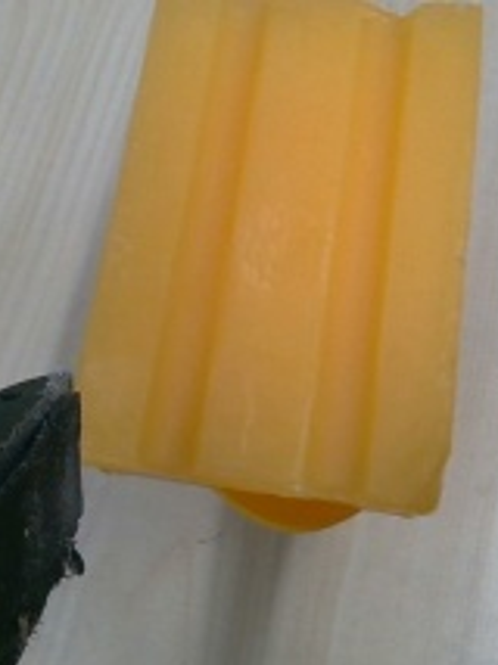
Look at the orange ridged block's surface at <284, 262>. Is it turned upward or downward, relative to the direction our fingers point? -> up
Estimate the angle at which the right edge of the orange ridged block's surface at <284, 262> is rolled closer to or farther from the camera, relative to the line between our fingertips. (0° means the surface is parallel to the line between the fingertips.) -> 3° closer
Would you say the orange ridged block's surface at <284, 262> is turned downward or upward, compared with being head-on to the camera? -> up
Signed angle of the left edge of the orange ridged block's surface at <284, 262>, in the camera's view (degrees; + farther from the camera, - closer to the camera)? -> 1
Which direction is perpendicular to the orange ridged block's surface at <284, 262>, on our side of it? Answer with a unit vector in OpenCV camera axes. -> (-0.06, -0.32, -0.95)
